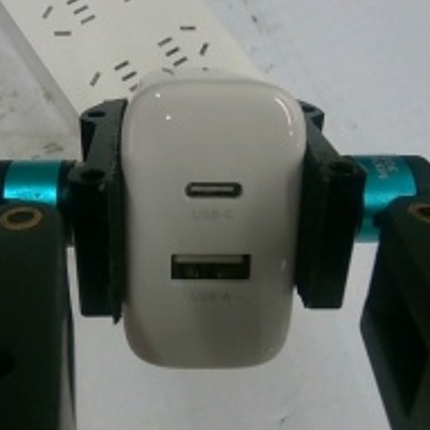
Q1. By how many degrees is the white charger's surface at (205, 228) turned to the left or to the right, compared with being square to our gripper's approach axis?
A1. 1° left

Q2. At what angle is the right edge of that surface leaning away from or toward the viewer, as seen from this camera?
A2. 5° away

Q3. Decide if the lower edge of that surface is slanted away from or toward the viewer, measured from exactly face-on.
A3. away

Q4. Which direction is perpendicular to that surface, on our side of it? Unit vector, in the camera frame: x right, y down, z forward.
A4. x=0.11, y=0.30, z=-0.95

